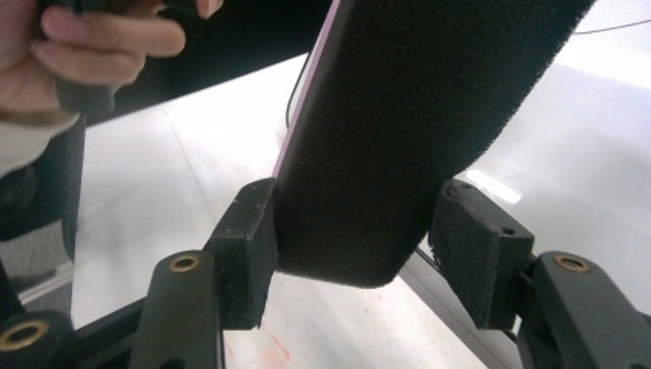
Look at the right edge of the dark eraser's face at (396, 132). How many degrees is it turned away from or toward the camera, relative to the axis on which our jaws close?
toward by 1°

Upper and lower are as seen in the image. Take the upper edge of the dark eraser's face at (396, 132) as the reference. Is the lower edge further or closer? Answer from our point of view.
further

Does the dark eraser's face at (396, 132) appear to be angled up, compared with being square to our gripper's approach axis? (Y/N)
N

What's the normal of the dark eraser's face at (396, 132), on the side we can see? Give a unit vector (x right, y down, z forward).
x=-0.01, y=0.47, z=-0.88

